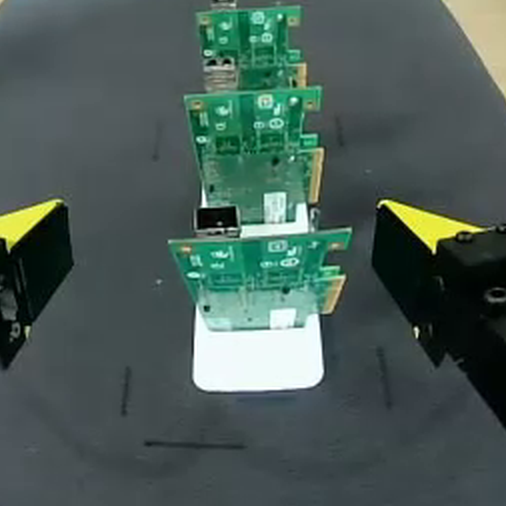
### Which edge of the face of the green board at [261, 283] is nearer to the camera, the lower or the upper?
upper

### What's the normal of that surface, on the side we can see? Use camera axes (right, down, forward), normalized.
x=0.03, y=0.89, z=-0.45

